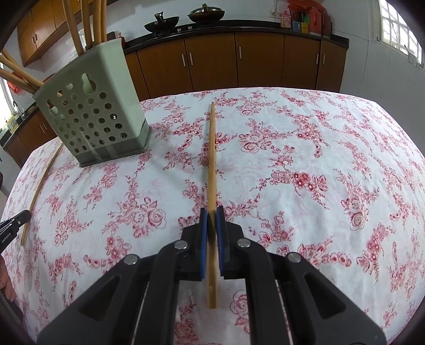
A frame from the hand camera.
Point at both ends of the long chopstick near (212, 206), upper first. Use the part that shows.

(212, 102) and (212, 308)

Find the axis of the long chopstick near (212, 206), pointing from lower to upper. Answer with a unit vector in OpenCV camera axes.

x=0.00, y=-0.77, z=0.63

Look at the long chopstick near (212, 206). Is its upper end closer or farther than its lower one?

farther

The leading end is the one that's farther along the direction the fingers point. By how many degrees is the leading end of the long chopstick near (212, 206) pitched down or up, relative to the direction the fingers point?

36° up

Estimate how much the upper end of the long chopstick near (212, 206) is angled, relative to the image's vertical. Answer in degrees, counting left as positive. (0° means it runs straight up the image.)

0

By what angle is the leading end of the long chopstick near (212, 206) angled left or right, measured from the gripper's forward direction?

0°

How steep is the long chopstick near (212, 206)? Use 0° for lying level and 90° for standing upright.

1°

